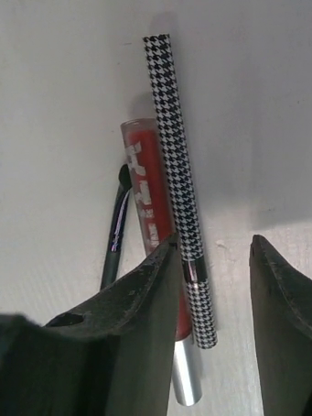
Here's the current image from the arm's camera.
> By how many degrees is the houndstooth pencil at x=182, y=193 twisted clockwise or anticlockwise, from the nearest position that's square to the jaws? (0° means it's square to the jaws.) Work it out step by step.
Ends: upper x=156, y=35; lower x=207, y=348
Axis, lower to upper (right, down, forward): [-0.18, -0.92, -0.35]
Fingers: [0.09, -0.80, 0.60]
Result: Anticlockwise by 8 degrees
